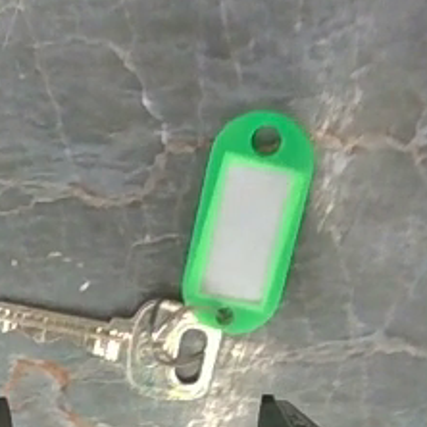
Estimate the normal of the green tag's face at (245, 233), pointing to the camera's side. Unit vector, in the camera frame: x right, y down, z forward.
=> x=0.01, y=0.14, z=-0.99
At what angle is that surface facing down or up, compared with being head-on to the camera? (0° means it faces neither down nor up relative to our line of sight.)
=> Down by 9 degrees.
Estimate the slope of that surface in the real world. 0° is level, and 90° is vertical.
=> 5 degrees.
